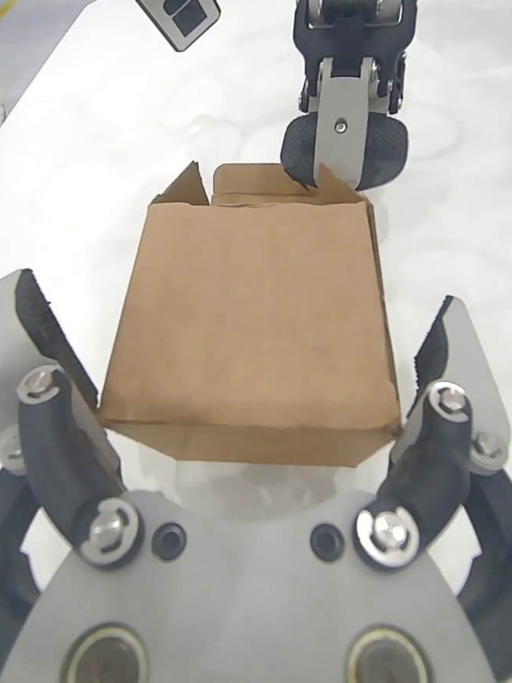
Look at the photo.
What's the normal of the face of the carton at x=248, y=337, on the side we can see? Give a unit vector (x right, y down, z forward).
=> (-0.06, -0.36, -0.93)
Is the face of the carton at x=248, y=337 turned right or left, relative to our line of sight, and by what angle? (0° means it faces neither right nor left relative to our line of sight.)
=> left by 5 deg
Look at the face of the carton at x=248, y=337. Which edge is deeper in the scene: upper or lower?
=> upper
